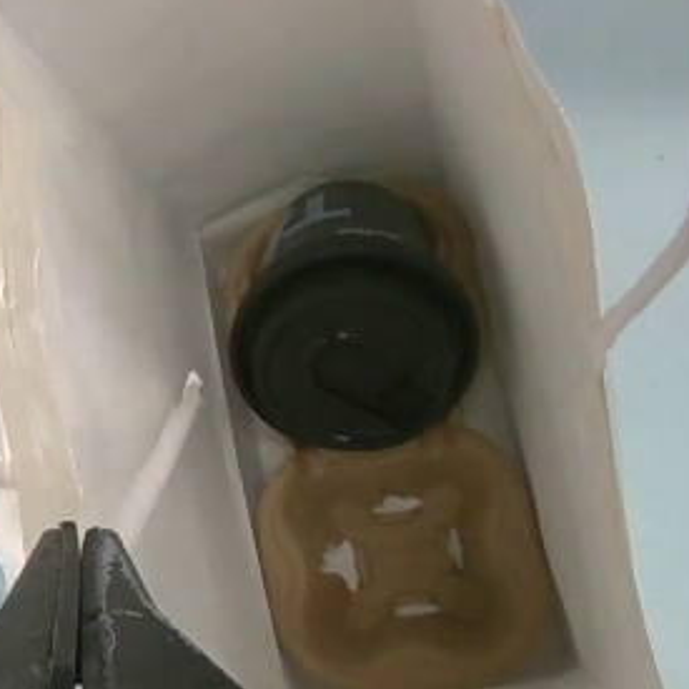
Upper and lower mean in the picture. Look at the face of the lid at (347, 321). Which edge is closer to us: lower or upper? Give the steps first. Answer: Normal (right, down, forward): [-0.01, 0.46, -0.89]
Result: Upper.
